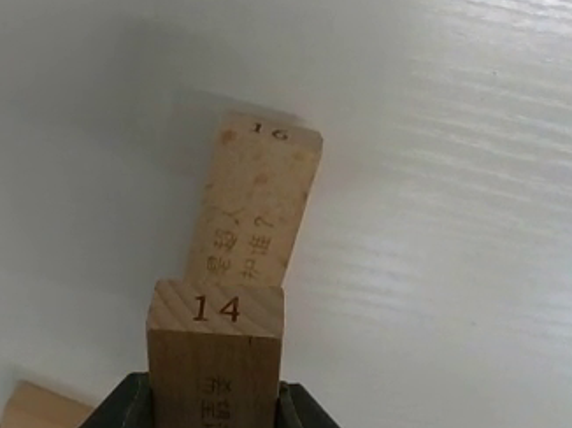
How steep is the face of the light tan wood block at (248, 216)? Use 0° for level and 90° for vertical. 3 deg
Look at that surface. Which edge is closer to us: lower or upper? upper
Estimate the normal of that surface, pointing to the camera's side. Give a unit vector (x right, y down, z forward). x=-0.14, y=0.39, z=-0.91
